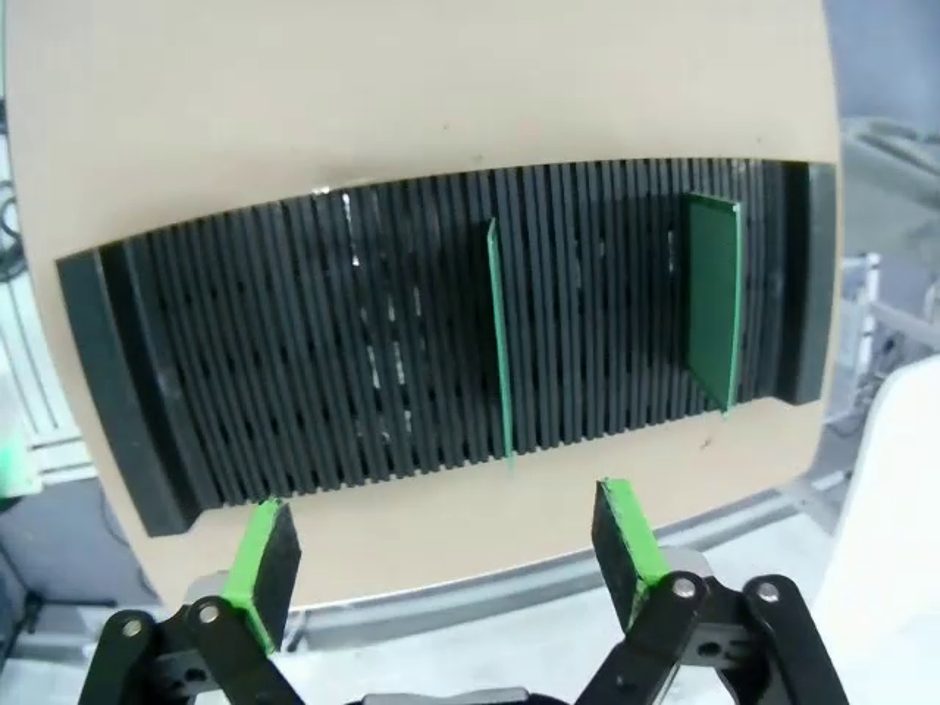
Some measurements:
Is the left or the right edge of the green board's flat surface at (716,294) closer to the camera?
right
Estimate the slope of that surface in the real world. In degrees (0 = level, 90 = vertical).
77°
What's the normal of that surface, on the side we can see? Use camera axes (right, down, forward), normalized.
(-0.99, 0.09, 0.06)
